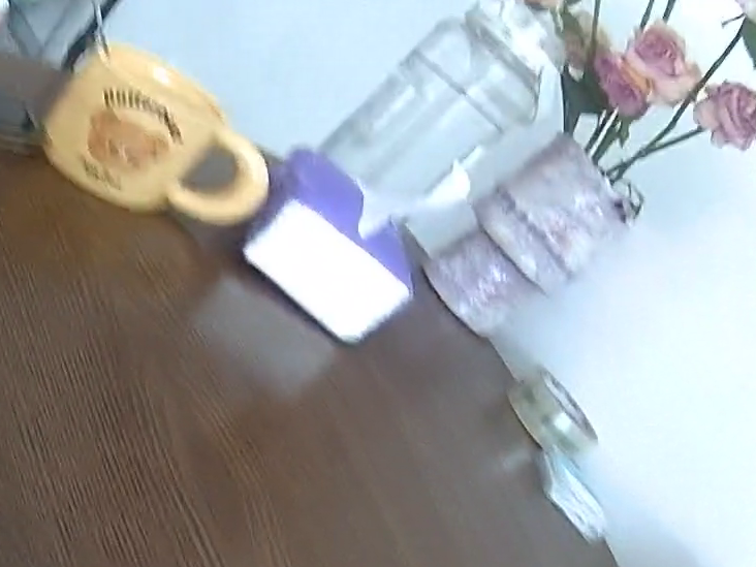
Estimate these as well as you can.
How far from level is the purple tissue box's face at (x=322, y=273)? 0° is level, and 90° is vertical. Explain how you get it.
Normal (right, down, forward): x=0.02, y=0.41, z=-0.91
Up: x=0.69, y=-0.67, z=-0.27
Result: 89°.

